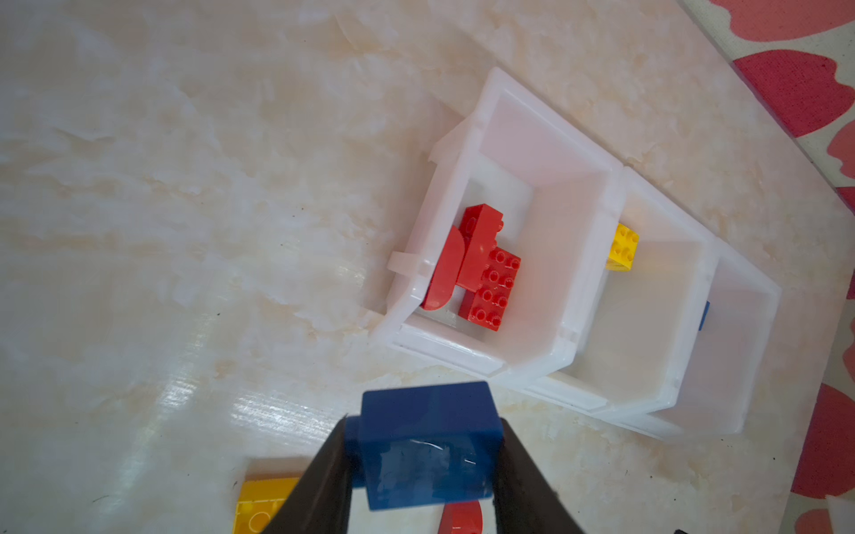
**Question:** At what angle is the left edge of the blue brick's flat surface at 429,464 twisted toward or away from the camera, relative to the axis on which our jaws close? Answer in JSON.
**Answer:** {"direction": "toward", "degrees": 5}

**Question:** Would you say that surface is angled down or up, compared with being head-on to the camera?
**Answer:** down

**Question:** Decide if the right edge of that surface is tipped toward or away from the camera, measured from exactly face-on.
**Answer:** away

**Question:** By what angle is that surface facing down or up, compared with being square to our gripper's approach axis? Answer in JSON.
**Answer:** {"direction": "up", "degrees": 7}

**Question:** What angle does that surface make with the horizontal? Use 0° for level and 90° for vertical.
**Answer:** 21 degrees

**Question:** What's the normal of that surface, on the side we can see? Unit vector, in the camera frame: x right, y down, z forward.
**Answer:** x=0.11, y=0.36, z=-0.93

